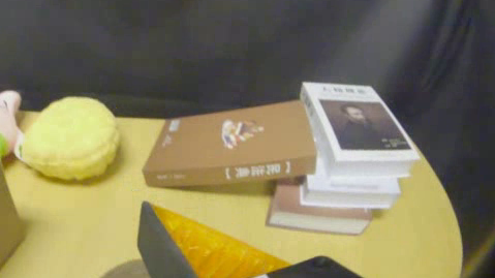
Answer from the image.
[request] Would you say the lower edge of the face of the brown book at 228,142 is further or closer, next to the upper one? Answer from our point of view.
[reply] Closer
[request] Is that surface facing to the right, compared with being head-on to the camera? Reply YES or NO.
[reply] NO
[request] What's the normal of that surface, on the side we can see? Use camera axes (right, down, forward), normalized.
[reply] x=-0.14, y=-0.81, z=-0.57
